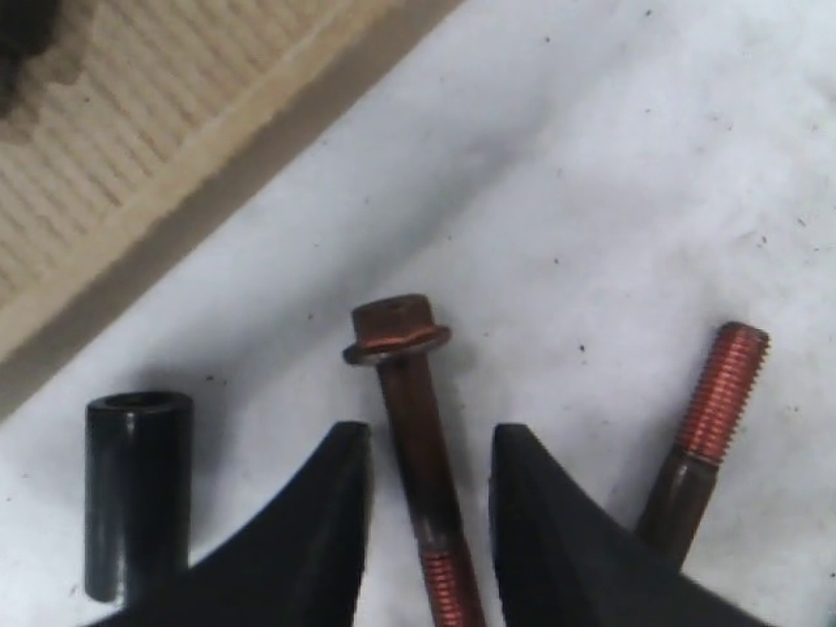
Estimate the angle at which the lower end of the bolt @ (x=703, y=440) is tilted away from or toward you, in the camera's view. Toward by 1°
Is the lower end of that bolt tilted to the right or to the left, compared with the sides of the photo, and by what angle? Left by 22°
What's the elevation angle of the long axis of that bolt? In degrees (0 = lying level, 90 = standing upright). 4°
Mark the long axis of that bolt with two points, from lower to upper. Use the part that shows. (x=657, y=557) and (x=749, y=325)
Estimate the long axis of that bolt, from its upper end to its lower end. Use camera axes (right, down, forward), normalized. [-0.40, 0.92, -0.02]
